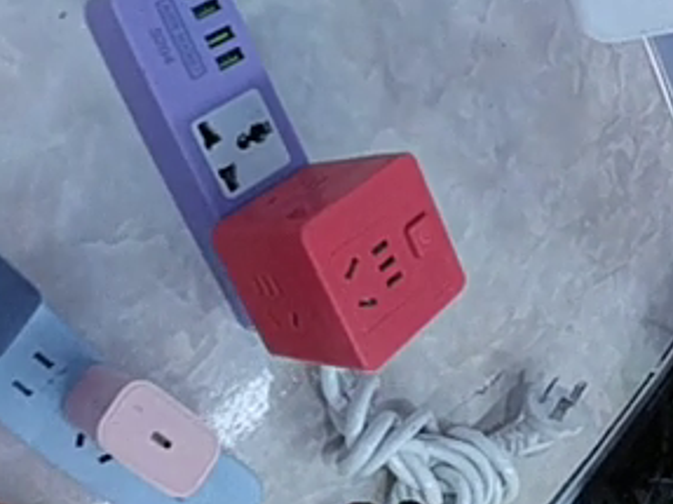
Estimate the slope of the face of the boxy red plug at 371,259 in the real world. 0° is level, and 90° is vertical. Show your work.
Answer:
Normal (right, down, forward): x=0.61, y=-0.01, z=-0.79
Up: x=0.57, y=0.01, z=-0.82
Result: 3°
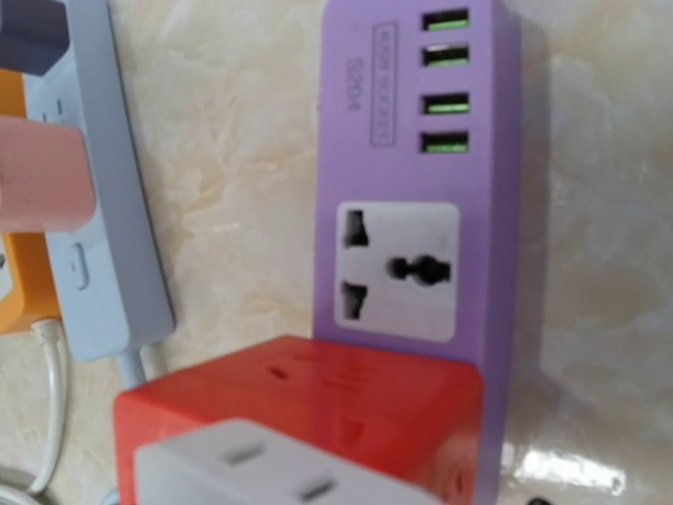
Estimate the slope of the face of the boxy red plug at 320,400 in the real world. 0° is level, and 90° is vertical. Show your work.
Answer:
Normal (right, down, forward): x=0.06, y=-0.99, z=-0.14
Up: x=-0.49, y=0.04, z=-0.87
Result: 87°
